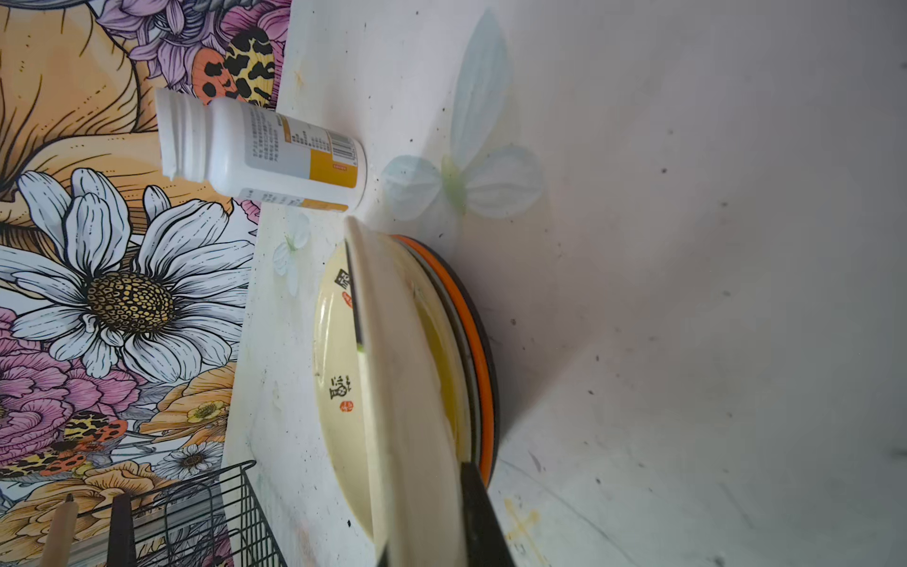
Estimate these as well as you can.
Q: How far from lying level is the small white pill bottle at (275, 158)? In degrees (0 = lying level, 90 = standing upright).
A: 85 degrees.
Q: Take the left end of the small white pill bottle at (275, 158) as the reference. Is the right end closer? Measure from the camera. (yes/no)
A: No.
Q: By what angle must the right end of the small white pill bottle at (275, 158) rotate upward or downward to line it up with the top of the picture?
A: Turn it up by 12 degrees.
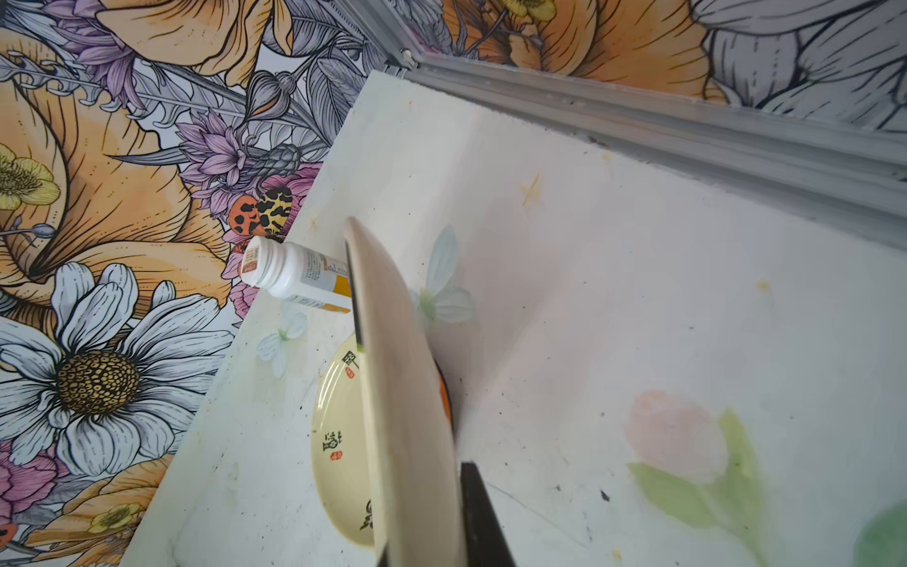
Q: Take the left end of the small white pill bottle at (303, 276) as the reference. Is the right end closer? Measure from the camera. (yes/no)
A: No.
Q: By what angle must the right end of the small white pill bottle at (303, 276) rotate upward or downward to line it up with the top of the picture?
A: Turn it up by 19 degrees.
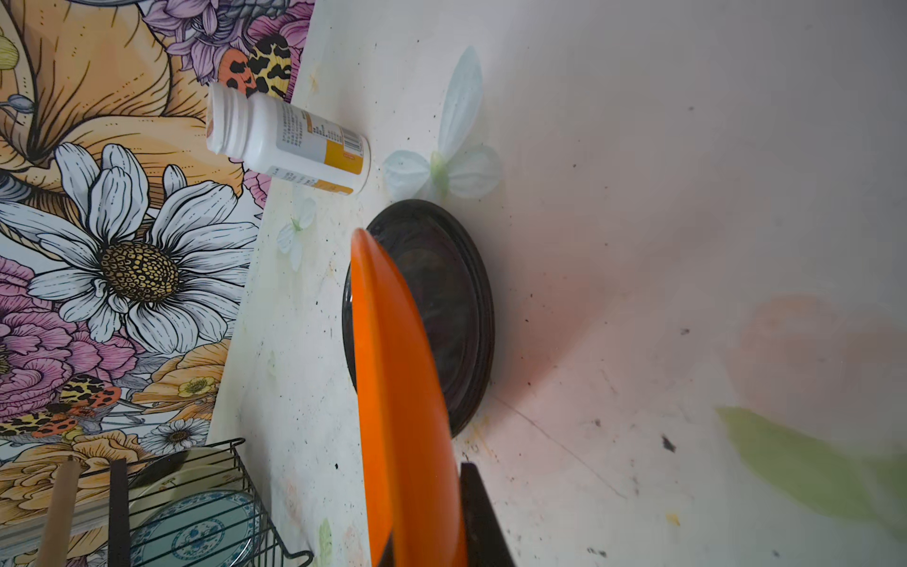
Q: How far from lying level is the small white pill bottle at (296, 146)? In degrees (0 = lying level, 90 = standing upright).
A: 85 degrees.
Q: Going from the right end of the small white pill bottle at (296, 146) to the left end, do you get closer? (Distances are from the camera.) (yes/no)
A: Yes.
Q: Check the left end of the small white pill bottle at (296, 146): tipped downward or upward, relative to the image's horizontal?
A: Up.
